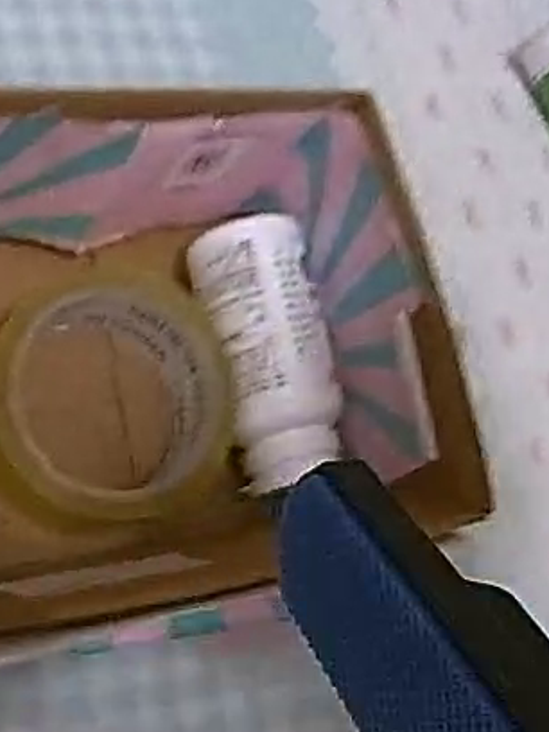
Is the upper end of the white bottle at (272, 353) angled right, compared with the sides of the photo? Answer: No.
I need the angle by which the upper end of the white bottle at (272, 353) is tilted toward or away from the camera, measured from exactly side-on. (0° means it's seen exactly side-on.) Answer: 6 deg away.
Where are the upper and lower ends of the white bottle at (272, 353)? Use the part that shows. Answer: (239, 217) and (301, 489)
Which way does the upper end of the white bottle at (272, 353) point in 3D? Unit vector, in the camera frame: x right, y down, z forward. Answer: [-0.24, -0.97, 0.09]
